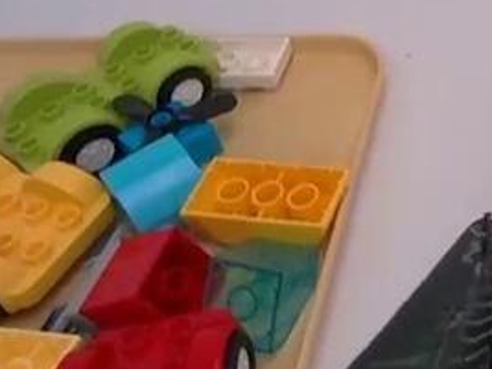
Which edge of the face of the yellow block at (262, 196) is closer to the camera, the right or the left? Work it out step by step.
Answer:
Normal (right, down, forward): (-0.26, -0.63, -0.74)
Result: the right edge
